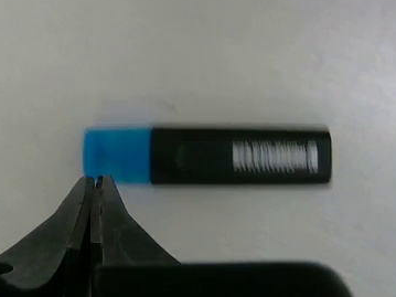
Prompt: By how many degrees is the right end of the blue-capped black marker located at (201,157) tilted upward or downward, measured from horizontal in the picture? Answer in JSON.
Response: {"direction": "none", "degrees": 0}

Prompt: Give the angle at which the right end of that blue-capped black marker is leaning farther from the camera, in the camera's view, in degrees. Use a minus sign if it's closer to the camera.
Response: -4

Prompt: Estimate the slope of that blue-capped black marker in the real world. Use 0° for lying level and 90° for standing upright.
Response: 4 degrees.

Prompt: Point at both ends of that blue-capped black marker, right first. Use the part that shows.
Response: (331,157) and (84,156)

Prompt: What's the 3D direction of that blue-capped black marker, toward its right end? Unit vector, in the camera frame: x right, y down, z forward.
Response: [1.00, 0.00, -0.07]

